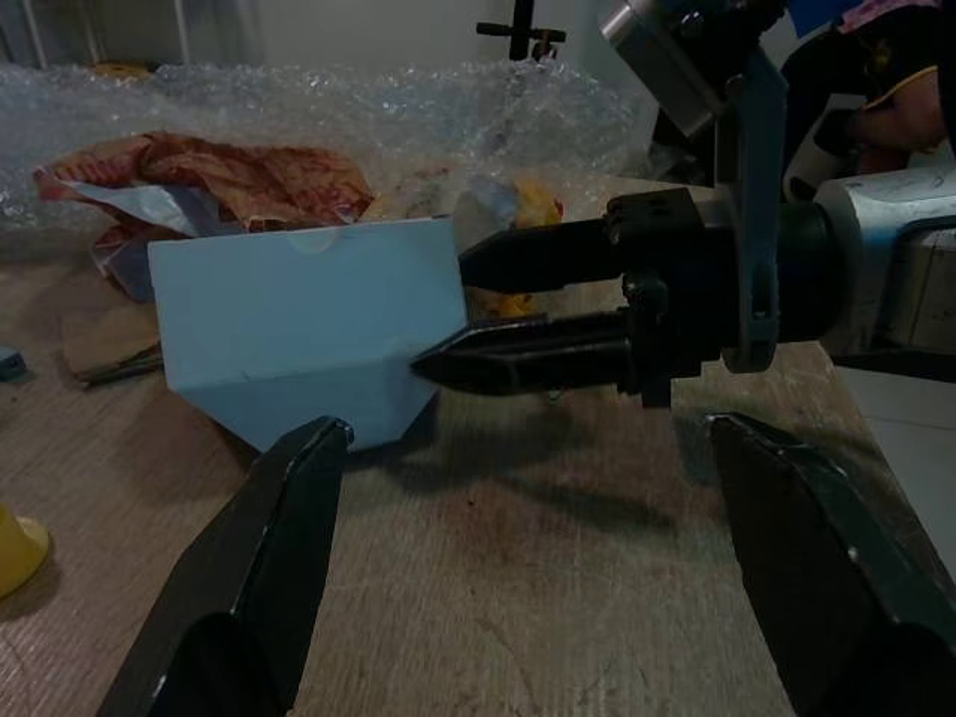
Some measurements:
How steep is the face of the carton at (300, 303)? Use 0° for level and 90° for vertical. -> 46°
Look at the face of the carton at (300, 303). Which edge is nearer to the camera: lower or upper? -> the lower edge
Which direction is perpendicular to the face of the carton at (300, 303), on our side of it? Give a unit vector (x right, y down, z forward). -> (0.19, -0.12, -0.97)
